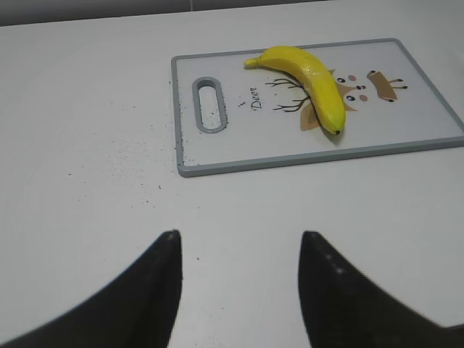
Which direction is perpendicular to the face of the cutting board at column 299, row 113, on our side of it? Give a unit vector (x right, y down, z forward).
(-0.05, -0.60, -0.80)
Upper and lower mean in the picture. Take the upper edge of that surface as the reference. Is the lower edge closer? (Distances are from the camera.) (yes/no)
yes
